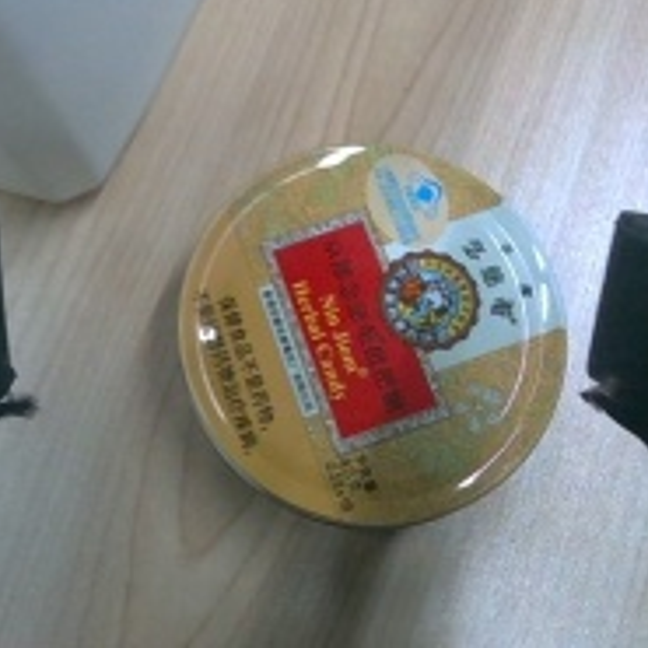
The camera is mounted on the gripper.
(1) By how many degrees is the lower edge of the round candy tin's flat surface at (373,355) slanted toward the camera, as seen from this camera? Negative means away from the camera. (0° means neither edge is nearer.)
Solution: 7
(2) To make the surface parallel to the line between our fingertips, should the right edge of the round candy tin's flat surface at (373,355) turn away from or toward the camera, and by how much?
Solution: turn it 3° away from the camera
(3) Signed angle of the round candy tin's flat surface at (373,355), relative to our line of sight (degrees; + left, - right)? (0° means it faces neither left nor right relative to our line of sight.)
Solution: -7
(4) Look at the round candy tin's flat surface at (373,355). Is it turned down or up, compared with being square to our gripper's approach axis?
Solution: up
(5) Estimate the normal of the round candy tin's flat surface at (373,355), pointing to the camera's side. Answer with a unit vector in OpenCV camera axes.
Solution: [0.06, -0.16, -0.99]
